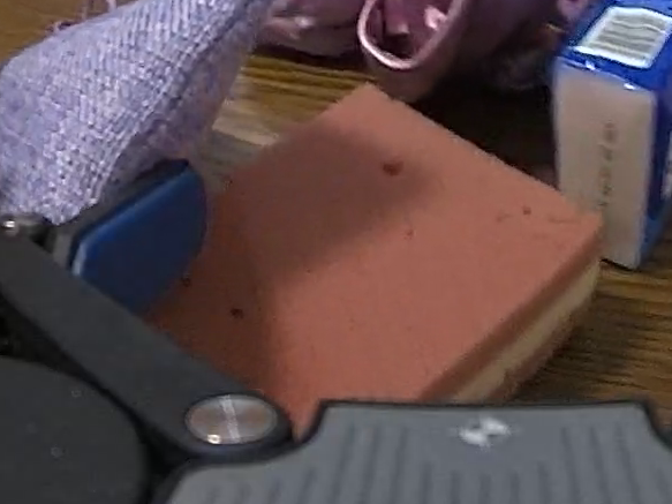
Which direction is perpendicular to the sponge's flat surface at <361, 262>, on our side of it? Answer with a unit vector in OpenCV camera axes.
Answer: [-0.12, -0.62, -0.77]
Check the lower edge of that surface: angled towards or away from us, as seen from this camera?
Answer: towards us
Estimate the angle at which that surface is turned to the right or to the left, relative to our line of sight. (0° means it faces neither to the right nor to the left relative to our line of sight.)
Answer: 7° to the left
